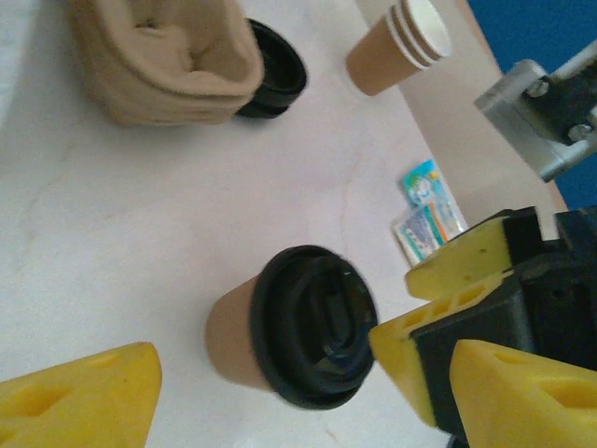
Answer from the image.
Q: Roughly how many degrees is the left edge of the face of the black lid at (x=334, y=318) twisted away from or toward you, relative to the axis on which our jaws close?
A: 37° toward
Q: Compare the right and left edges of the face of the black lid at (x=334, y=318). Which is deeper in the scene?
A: right
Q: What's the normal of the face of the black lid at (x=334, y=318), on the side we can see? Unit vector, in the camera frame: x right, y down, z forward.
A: x=0.59, y=-0.23, z=-0.77
